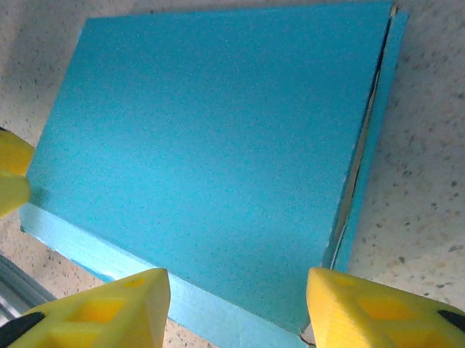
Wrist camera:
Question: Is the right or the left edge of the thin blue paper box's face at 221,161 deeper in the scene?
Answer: Left

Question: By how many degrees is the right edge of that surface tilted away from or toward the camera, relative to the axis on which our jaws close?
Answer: 22° toward

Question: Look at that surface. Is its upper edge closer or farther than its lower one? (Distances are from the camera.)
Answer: Farther

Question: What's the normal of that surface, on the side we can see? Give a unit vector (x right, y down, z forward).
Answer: [-0.38, -0.23, -0.89]

